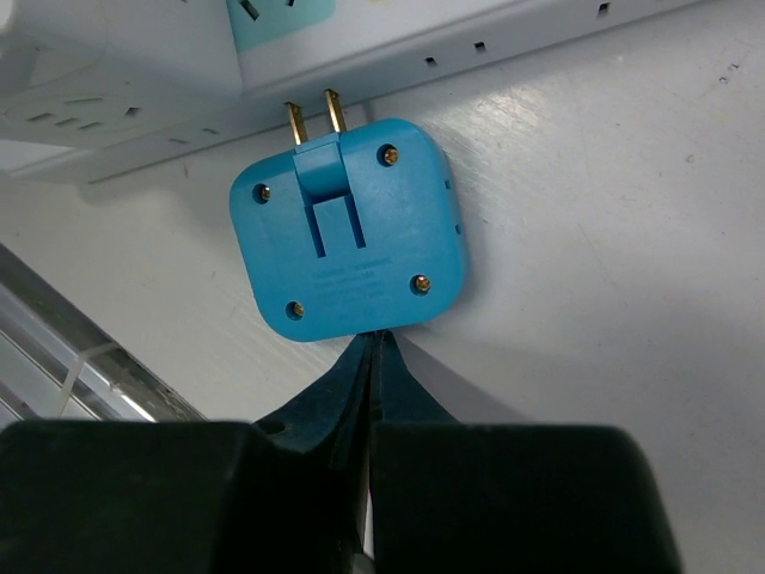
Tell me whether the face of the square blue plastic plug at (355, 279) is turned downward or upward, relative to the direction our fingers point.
Upward.
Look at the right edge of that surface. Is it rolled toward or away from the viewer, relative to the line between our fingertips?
Toward the viewer.
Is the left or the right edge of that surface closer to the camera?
The right edge.
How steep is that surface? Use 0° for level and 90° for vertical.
7 degrees.
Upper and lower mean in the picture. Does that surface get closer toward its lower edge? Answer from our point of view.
No.
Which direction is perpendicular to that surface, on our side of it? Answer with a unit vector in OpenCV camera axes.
(-0.30, 0.22, -0.93)
